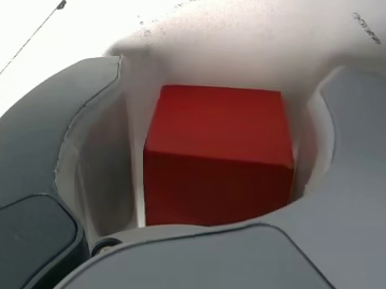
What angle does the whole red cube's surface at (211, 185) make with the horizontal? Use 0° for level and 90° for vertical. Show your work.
Normal (right, down, forward): x=-0.11, y=0.44, z=-0.89
Up: x=-0.09, y=0.60, z=-0.80
Result: 11°
